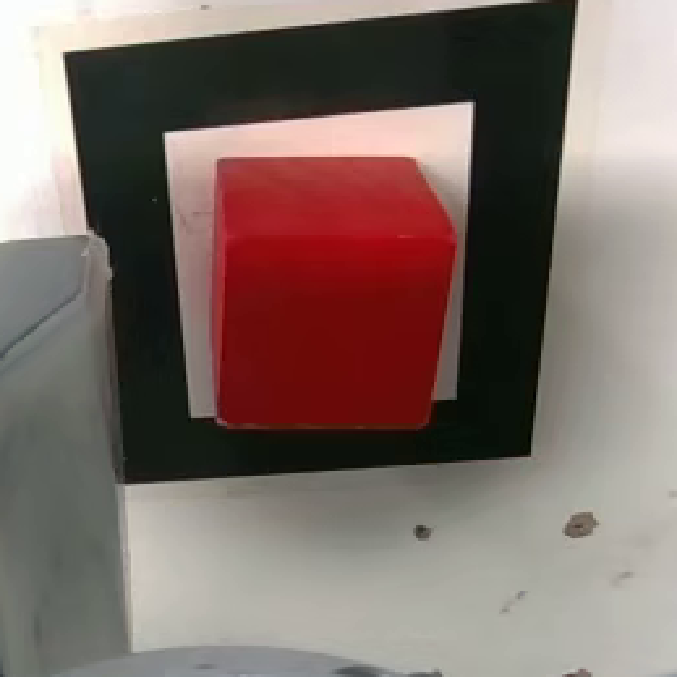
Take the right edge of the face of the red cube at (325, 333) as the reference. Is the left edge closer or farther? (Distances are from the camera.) closer
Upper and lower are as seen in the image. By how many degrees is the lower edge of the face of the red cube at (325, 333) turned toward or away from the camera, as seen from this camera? away from the camera by 30°
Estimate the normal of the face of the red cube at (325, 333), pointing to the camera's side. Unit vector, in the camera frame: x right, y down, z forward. (0.14, 0.49, -0.86)
